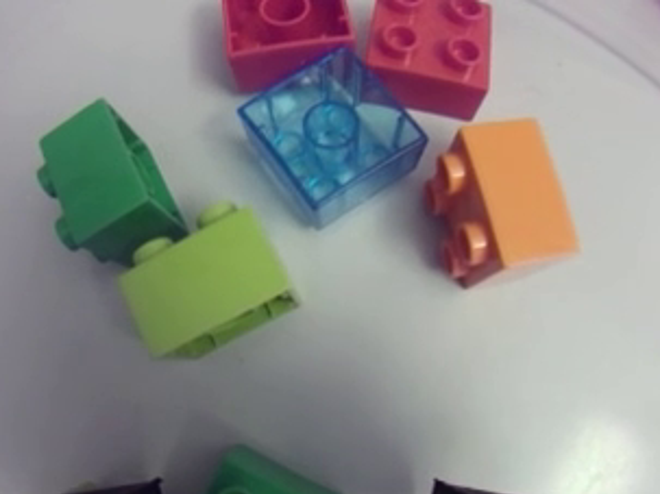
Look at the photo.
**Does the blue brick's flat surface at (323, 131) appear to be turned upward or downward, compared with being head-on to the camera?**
up

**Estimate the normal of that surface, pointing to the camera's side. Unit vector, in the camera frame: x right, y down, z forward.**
[0.14, -0.17, -0.98]

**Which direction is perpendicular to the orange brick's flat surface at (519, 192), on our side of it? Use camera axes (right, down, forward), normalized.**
[-0.01, -0.23, -0.97]

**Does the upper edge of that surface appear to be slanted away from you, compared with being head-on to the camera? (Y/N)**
Y

